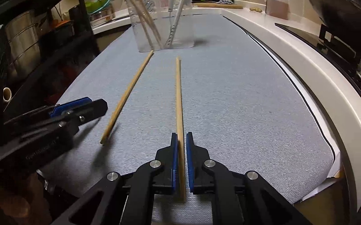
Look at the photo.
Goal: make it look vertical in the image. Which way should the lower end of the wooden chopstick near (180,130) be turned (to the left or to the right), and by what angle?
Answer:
turn it 2 deg left
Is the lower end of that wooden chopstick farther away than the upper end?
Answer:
no
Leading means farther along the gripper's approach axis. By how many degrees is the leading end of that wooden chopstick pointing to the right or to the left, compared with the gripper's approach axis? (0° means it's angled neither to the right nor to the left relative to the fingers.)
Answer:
2 deg left
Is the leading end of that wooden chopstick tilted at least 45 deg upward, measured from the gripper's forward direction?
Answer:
no
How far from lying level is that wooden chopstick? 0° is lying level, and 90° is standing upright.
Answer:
1 deg
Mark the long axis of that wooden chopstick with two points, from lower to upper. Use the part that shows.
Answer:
(183,202) and (177,57)
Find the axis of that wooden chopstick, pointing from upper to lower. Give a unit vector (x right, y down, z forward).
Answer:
(0.03, 0.72, -0.69)
